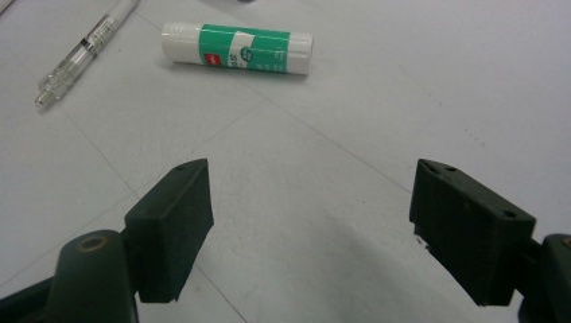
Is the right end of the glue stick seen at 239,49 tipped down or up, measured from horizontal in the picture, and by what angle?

Down by 6°

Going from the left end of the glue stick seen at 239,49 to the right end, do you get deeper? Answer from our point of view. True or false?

False

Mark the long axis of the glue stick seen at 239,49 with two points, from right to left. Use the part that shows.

311,56 and 162,41

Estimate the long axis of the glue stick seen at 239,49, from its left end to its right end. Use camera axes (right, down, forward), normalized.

(0.99, 0.13, -0.07)

